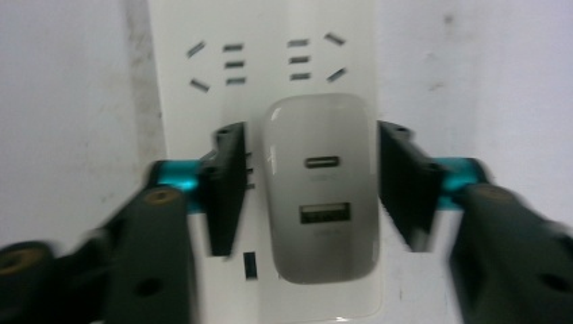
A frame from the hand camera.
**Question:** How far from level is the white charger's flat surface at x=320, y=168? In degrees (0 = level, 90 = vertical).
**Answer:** 5 deg.

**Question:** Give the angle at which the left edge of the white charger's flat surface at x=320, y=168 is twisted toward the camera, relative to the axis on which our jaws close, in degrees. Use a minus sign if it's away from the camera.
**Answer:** -4

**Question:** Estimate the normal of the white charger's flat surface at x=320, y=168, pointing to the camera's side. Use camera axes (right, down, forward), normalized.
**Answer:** x=-0.06, y=0.10, z=-0.99

